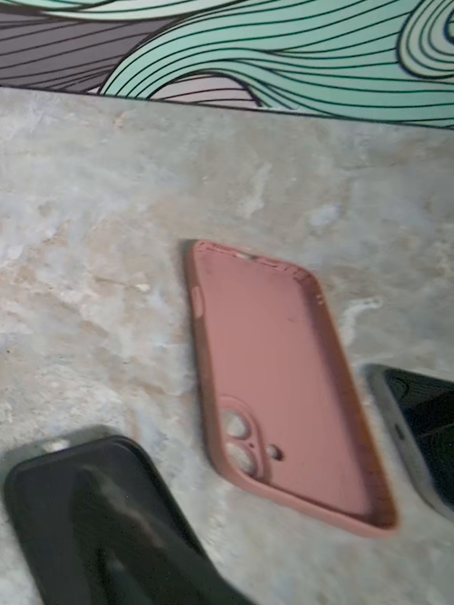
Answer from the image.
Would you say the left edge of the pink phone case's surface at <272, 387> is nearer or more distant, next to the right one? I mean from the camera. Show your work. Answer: Normal (right, down, forward): x=0.53, y=-0.56, z=-0.64
Result: nearer
